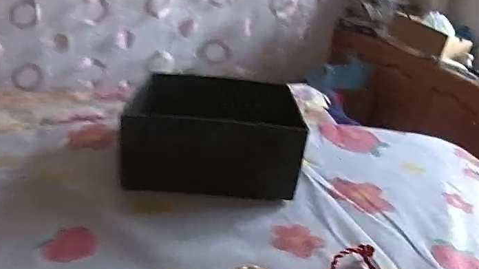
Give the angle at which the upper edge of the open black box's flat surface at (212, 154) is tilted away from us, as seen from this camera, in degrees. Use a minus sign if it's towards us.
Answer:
-26
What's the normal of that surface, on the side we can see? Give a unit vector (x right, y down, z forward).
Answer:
[0.01, 0.39, -0.92]
